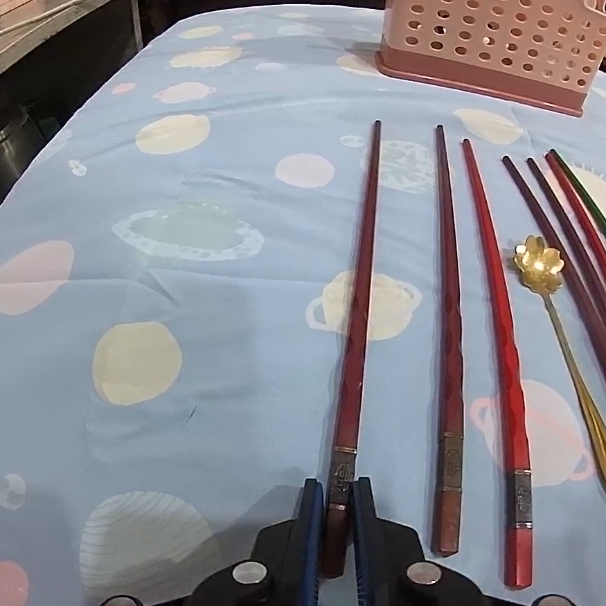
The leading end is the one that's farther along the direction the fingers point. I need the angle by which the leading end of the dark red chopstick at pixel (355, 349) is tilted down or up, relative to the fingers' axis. up by 48°
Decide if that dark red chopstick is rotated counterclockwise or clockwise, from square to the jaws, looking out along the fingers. clockwise
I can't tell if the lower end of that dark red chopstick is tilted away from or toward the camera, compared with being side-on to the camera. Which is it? toward
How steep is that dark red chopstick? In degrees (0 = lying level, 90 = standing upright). 0°
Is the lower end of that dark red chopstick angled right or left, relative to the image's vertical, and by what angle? left by 6°
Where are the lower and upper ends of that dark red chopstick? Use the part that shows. (329, 577) and (378, 121)
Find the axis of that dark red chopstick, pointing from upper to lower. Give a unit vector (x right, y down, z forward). (-0.15, 0.79, -0.59)
